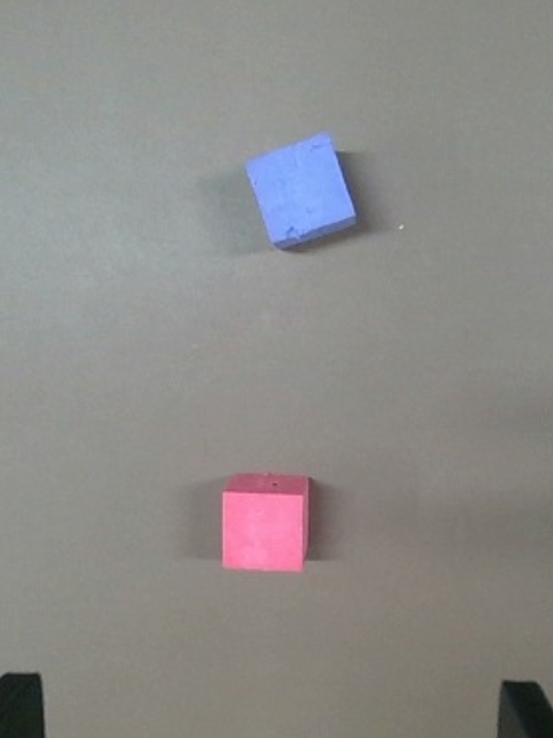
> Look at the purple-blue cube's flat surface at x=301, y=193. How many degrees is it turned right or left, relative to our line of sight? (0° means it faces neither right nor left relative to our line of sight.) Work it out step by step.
Normal (right, down, forward): [-0.08, 0.13, -0.99]
Result: left by 3 degrees
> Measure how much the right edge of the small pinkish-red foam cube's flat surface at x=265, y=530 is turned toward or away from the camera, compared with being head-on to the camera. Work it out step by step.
Normal (right, down, forward): [-0.10, 0.12, -0.99]
Result: toward the camera by 7 degrees
